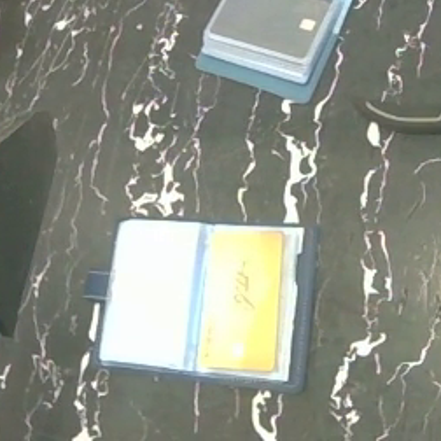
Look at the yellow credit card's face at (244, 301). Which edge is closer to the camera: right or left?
the right edge

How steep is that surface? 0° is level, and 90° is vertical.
1 degree

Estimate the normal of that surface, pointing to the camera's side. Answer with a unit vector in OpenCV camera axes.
[-0.41, -0.21, -0.89]

